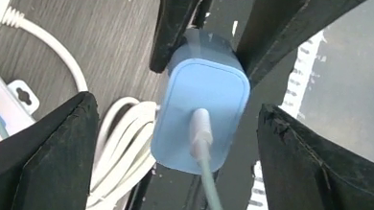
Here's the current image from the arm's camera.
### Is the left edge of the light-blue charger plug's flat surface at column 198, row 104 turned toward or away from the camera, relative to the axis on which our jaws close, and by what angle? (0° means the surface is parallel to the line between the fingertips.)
Toward by 3°.

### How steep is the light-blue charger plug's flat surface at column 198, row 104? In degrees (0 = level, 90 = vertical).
23°.

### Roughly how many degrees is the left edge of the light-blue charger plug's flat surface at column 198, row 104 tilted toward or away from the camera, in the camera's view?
Toward by 5°.

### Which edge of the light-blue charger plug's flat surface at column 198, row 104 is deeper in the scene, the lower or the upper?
Lower.

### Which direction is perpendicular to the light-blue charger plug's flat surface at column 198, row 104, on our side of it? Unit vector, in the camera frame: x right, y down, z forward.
[0.05, 0.33, -0.94]

